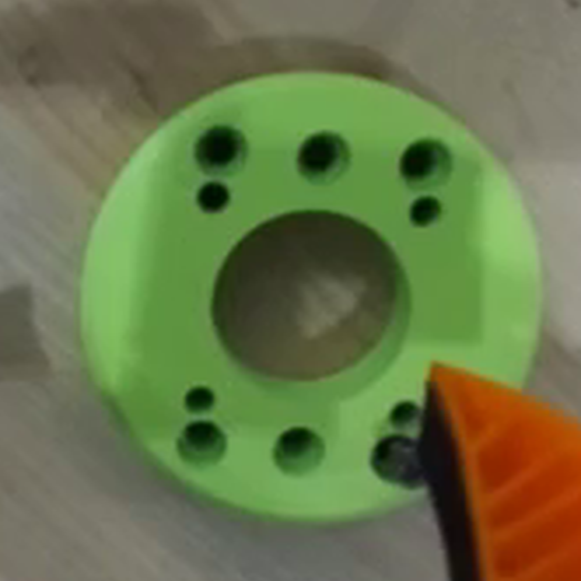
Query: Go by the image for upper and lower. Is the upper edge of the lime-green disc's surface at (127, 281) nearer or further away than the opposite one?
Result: nearer
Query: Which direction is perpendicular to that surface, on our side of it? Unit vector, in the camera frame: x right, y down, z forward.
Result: [0.09, 0.20, -0.98]
